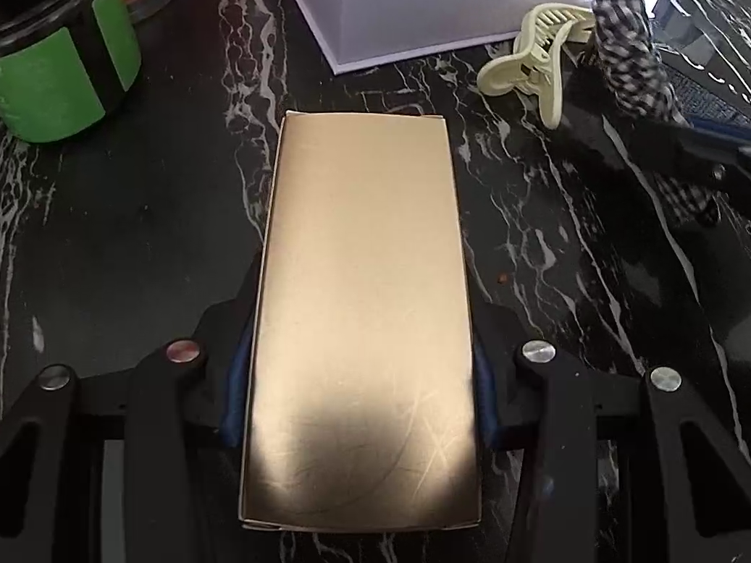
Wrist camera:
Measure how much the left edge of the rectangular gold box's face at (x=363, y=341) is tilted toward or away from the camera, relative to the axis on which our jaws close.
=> Toward by 1 degree.
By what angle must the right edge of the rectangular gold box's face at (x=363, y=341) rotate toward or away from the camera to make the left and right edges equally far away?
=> Turn it toward the camera by 3 degrees.
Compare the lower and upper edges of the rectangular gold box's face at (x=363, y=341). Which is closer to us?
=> Lower.
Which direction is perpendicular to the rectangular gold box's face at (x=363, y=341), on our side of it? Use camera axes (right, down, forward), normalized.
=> (0.07, -0.33, -0.94)
